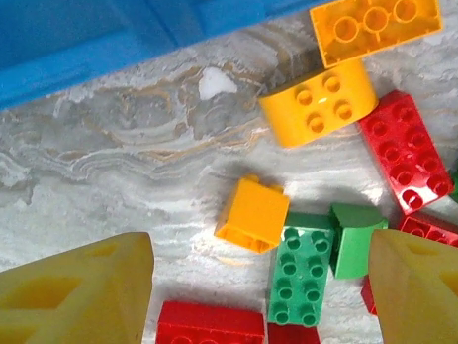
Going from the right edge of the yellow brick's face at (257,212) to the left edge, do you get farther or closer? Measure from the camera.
closer

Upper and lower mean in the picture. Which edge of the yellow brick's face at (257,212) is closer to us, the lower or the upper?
the lower edge

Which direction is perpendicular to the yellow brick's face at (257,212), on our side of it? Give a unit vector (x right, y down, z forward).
(0.19, -0.31, -0.93)

